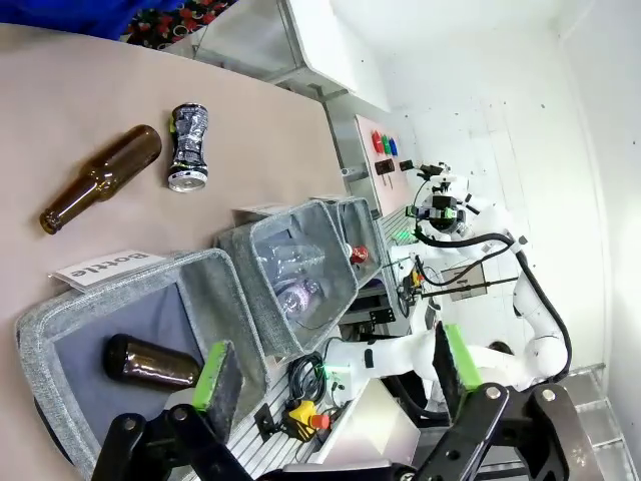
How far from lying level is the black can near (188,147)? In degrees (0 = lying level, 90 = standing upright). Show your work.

Ends: upper (189,103); lower (189,191)
Axis, lower to upper (right, down, forward): [-0.13, -0.98, 0.16]
Up: [0.82, -0.18, -0.54]
Result: 1°

